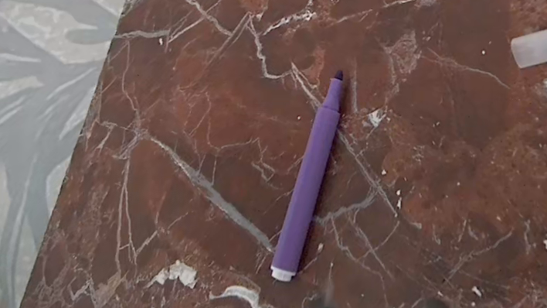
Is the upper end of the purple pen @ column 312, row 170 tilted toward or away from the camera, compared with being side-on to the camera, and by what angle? 1° away from the camera
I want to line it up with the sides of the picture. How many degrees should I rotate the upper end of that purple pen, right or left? turn it 16° left
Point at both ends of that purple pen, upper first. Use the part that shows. column 340, row 71 and column 281, row 280
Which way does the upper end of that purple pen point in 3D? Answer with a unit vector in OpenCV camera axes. (0.30, -0.95, 0.02)
